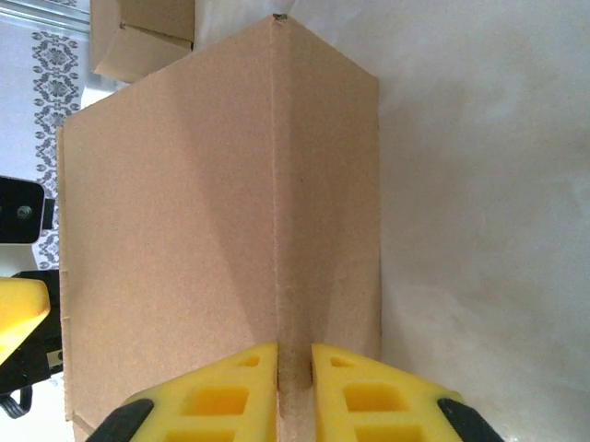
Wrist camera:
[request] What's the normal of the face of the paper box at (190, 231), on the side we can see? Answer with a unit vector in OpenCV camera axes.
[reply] x=-0.62, y=0.03, z=-0.78
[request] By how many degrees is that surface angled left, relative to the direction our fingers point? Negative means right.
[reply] 41
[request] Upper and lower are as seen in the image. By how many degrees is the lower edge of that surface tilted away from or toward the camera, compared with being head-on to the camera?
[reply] away from the camera by 5°
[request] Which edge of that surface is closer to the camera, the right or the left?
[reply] the right edge
